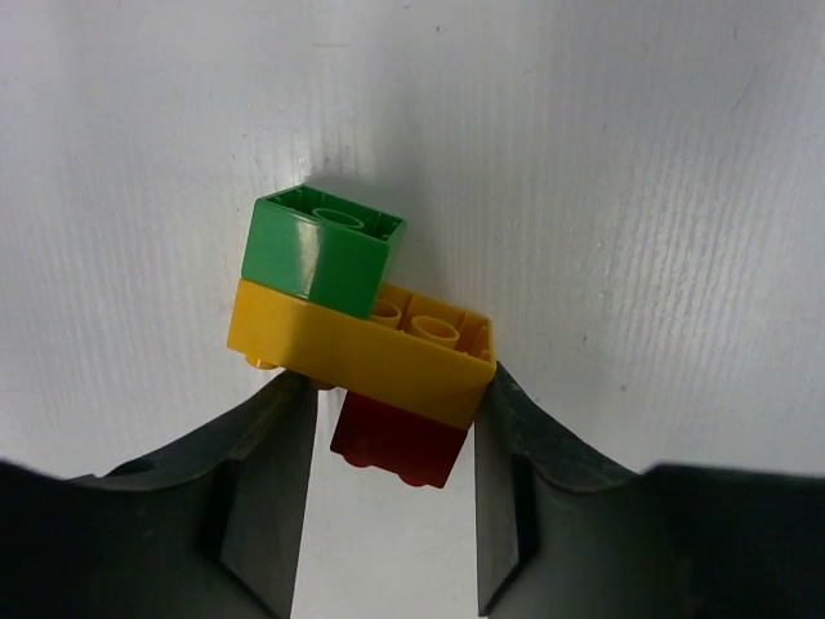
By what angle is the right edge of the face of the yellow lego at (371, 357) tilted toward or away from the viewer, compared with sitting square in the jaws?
2 deg toward
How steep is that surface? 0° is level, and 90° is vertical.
5 deg
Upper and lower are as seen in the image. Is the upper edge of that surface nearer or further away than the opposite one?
nearer
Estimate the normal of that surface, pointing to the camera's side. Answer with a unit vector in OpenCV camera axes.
[-0.02, 0.28, -0.96]
